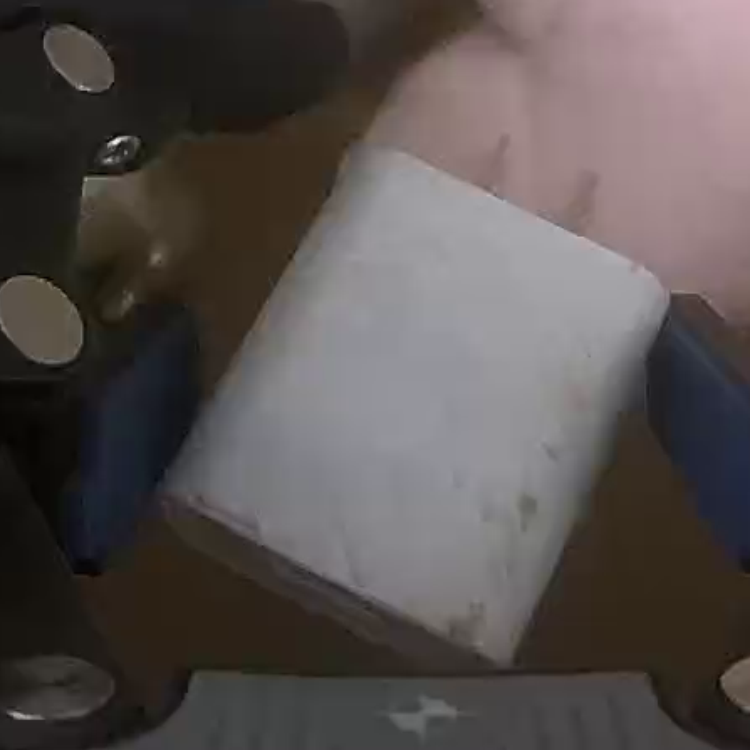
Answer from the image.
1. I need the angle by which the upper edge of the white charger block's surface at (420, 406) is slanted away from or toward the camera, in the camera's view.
24° away
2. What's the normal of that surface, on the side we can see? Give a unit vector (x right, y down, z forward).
x=-0.01, y=-0.43, z=-0.90
